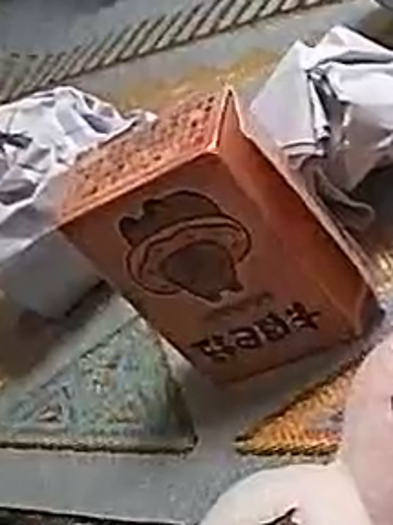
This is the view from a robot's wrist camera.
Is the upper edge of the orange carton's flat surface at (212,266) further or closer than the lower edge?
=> closer
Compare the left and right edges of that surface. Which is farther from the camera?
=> left
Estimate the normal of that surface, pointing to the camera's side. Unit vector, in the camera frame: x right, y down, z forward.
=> (-0.16, 0.70, -0.70)
